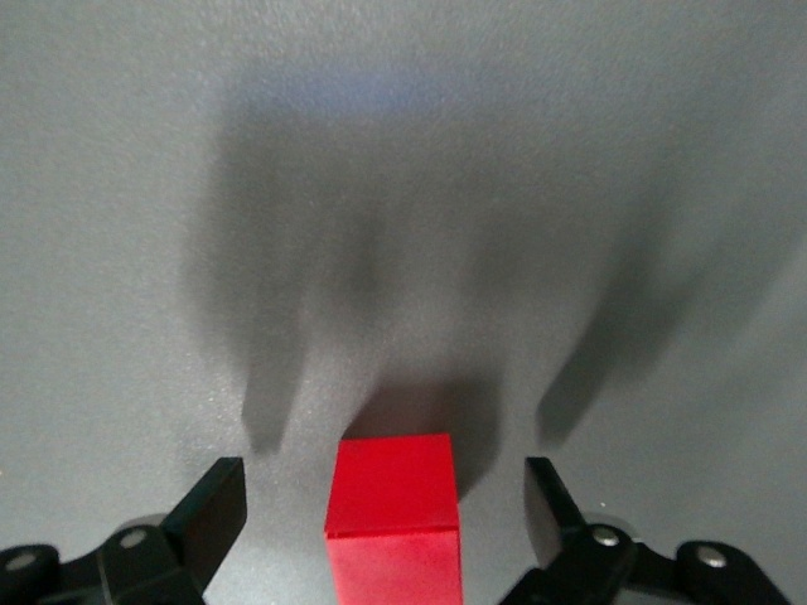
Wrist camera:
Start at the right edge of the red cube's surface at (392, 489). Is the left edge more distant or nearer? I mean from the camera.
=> More distant.
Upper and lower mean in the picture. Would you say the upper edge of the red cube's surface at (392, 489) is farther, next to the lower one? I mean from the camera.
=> Yes.
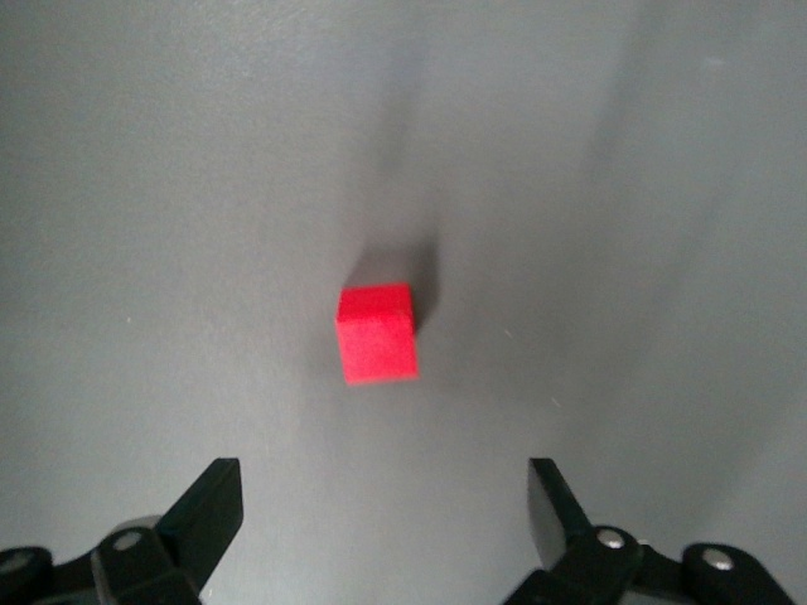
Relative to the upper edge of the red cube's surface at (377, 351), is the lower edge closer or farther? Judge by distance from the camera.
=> Farther.
